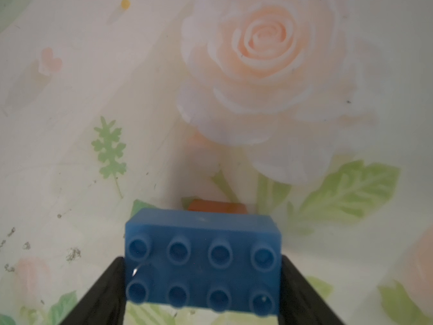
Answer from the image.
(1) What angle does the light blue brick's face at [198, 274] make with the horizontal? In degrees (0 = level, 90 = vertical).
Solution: 5°
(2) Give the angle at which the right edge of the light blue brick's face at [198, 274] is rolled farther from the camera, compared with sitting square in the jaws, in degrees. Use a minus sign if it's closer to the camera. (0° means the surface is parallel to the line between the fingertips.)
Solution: -4
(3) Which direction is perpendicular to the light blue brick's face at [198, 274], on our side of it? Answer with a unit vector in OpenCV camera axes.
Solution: (0.01, 0.04, -1.00)
